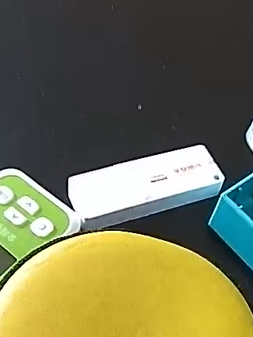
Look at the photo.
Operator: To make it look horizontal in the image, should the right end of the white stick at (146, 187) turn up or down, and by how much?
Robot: Turn it 16° down
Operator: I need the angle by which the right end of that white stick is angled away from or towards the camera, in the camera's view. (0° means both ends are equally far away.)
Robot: 20° away from the camera
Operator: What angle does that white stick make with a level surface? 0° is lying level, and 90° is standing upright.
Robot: 1°
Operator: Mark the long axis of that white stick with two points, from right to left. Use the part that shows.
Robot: (221, 166) and (71, 209)
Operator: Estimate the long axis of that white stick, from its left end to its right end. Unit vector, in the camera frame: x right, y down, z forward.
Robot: (0.92, -0.25, 0.31)
